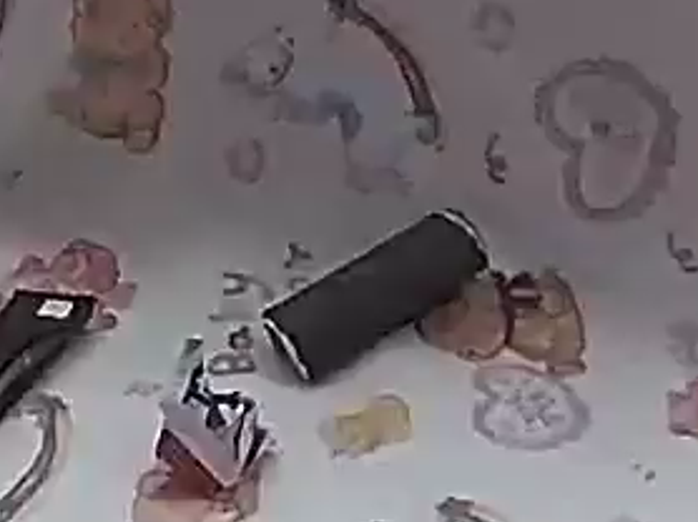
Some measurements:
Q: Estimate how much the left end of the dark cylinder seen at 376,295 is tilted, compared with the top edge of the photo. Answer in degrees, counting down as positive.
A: 31
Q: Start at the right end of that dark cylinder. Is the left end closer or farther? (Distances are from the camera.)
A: closer
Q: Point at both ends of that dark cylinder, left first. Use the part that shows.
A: 273,356 and 478,233
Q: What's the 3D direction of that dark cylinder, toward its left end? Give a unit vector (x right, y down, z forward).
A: [-0.81, 0.47, -0.36]
